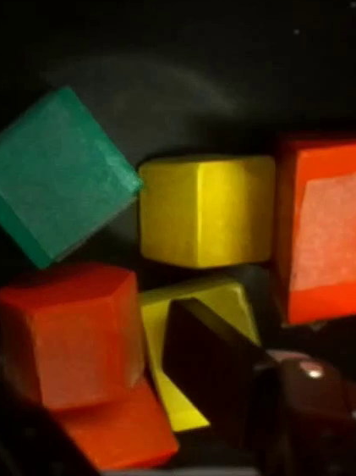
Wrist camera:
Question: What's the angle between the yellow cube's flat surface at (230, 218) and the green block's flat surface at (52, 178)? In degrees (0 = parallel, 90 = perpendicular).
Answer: 0 degrees

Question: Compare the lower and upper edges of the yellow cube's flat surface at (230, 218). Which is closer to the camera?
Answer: the upper edge

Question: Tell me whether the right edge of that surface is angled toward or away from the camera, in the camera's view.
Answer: away from the camera

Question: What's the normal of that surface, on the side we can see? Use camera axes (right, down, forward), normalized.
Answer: (0.38, 0.19, -0.91)

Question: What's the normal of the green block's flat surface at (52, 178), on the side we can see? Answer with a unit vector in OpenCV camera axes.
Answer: (0.39, 0.19, -0.90)

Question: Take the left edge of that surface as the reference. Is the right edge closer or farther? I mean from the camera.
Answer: farther

